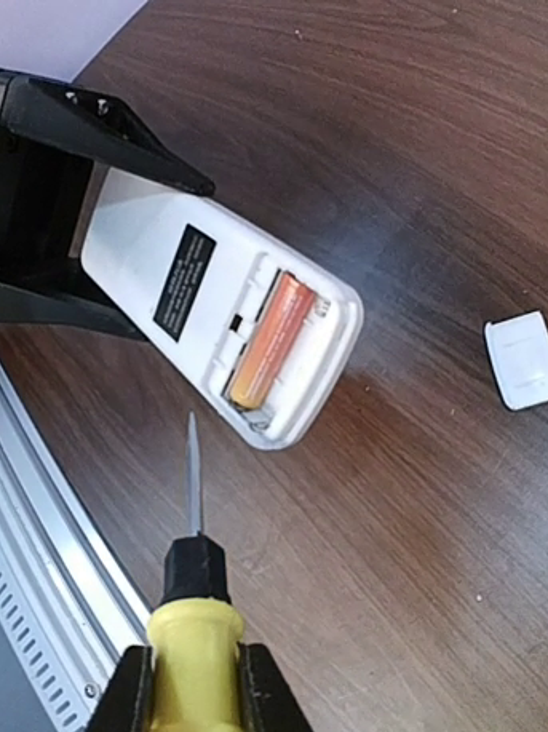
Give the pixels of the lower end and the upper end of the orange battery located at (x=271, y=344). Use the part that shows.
(x=237, y=406) and (x=303, y=281)
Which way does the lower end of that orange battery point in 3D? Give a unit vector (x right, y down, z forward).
(-0.45, 0.82, 0.36)
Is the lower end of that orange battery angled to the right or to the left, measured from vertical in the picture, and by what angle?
28 deg left
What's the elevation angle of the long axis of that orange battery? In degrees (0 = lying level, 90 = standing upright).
23 deg
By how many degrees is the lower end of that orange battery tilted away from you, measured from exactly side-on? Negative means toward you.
20
